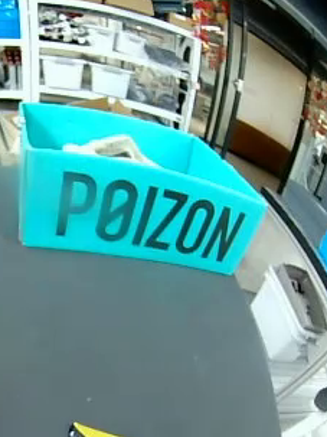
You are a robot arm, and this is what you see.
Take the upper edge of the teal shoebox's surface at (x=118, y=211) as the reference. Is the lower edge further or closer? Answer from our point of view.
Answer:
Further.
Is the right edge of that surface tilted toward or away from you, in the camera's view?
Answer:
Away.
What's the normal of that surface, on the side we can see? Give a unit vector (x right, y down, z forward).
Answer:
[0.31, 0.54, -0.78]
